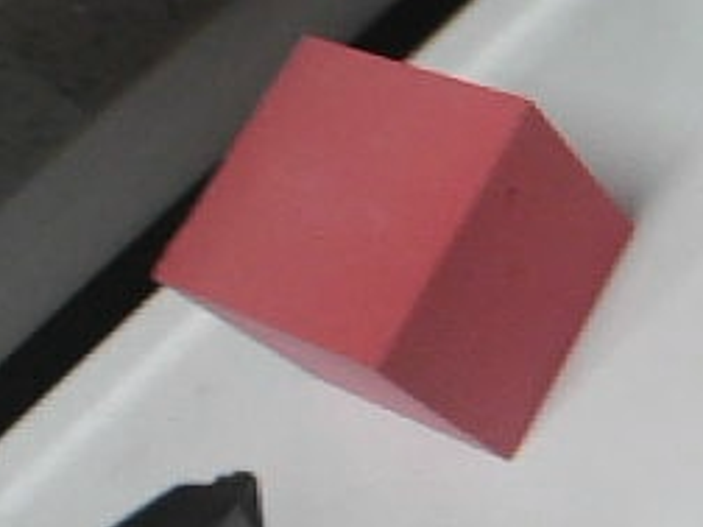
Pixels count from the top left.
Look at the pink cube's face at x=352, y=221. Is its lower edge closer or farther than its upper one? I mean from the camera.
closer
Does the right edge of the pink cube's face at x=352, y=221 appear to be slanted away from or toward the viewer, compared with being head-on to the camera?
toward
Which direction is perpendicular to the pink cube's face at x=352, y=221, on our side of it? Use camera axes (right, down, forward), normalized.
x=-0.52, y=-0.40, z=-0.76
